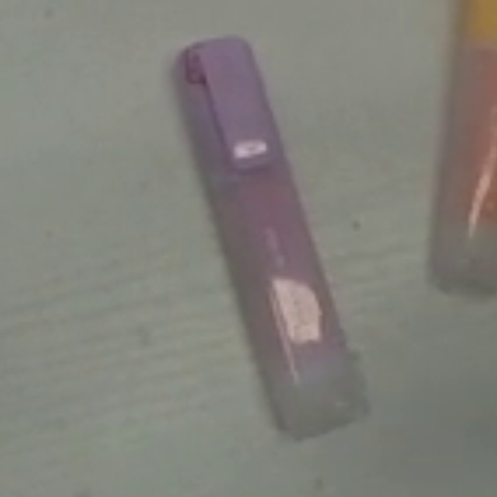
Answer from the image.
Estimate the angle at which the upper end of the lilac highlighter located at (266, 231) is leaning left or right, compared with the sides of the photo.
Left by 16 deg.
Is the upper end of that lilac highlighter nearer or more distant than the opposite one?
More distant.
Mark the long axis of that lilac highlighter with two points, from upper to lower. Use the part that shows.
(210, 39) and (324, 432)
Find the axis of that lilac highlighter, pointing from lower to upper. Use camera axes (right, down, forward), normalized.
x=-0.28, y=-0.95, z=0.15
